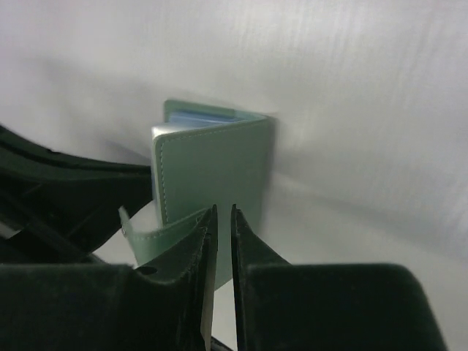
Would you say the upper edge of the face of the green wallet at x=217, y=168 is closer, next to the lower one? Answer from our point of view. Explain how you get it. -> Normal (right, down, forward): [0.68, 0.33, -0.66]
Result: Yes.
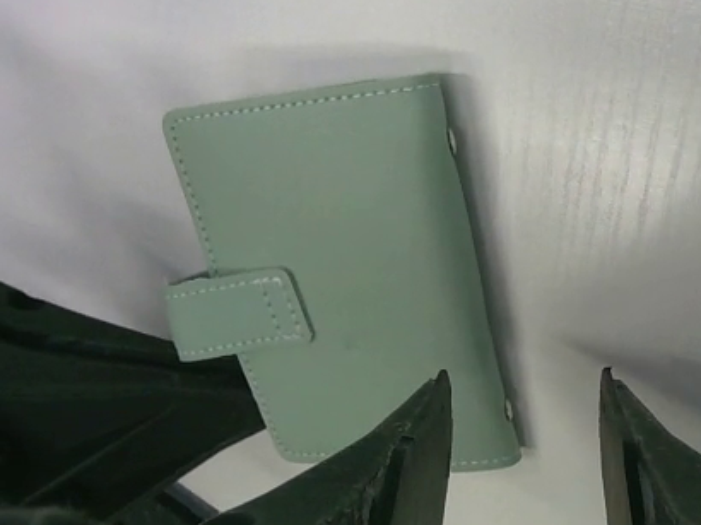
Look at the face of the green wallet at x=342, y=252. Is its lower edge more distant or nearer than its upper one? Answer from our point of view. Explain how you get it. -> Normal (right, down, forward): [-0.45, 0.32, -0.84]
Result: More distant.
